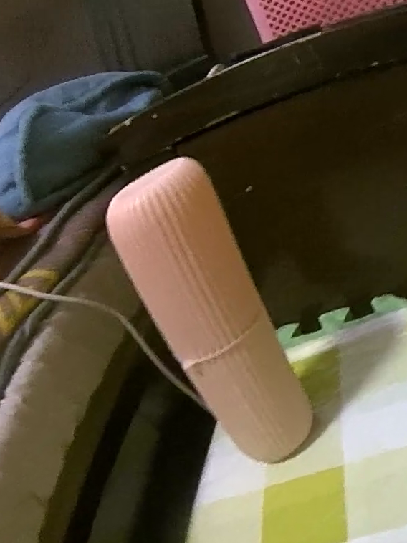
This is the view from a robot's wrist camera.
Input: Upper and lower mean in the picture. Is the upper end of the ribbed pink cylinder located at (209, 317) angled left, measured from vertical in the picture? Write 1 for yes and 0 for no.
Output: 1
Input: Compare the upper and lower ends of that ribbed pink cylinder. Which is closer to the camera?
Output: upper
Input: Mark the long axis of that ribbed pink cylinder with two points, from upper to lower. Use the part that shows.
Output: (142, 175) and (290, 454)
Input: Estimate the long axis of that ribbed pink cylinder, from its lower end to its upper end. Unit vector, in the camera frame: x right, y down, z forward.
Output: x=-0.45, y=-0.83, z=-0.33
